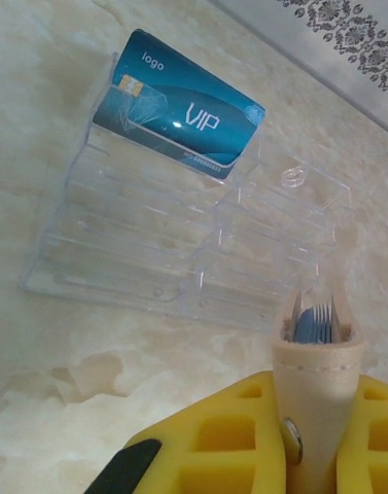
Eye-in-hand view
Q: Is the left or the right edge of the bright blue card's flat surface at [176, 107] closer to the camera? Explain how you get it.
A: Normal (right, down, forward): (0.26, 0.54, -0.80)
Result: left
